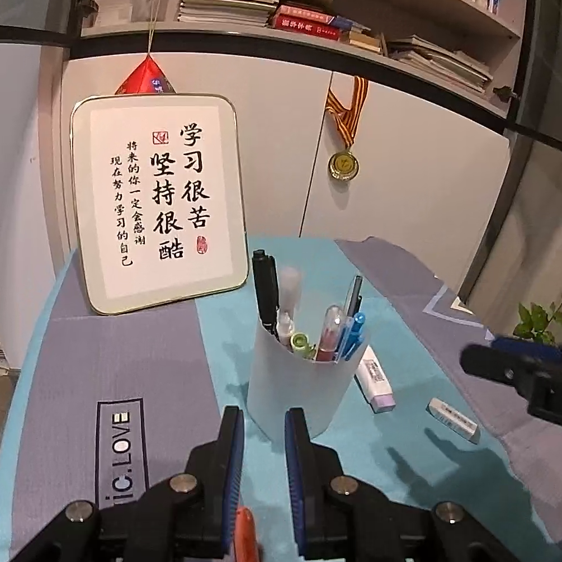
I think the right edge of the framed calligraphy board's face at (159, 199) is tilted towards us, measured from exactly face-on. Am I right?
no
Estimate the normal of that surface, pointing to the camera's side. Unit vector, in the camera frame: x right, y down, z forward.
[0.55, 0.09, -0.83]
